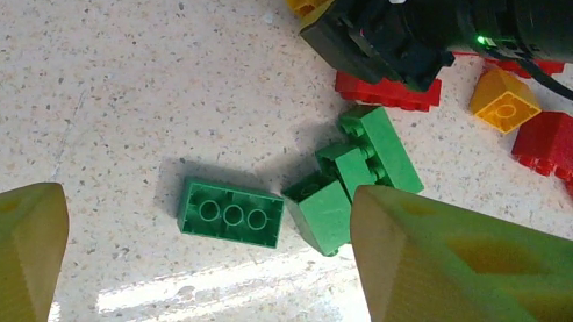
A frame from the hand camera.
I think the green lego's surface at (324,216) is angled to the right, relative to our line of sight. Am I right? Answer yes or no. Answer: Yes
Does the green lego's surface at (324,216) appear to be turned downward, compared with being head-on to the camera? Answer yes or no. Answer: Yes
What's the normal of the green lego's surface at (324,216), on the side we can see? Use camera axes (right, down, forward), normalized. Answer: (0.34, 0.14, -0.93)
